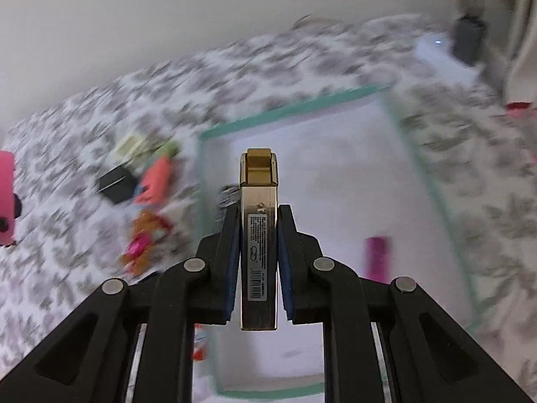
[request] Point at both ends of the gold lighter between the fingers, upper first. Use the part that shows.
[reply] (259, 148) and (259, 330)
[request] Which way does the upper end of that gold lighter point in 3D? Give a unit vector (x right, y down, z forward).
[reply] [0.00, -1.00, 0.05]
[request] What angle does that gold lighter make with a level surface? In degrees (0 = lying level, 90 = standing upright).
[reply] 23°
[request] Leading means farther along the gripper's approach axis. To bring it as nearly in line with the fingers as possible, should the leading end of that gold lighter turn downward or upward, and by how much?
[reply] turn it 60° downward
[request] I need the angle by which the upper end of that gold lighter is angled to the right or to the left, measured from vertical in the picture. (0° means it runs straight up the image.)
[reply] 0°
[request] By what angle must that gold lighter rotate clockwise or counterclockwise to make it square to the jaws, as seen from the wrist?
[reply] 0°
